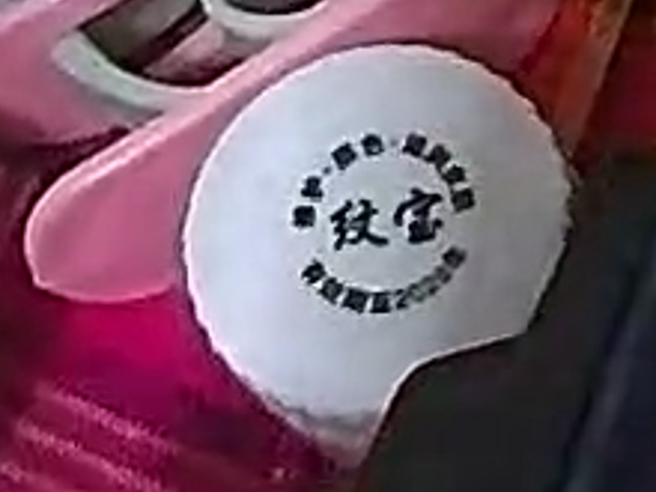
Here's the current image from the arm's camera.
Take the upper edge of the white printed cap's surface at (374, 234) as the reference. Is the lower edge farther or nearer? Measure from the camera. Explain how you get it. Normal (right, down, forward): x=-0.31, y=-0.38, z=-0.87
Result: nearer
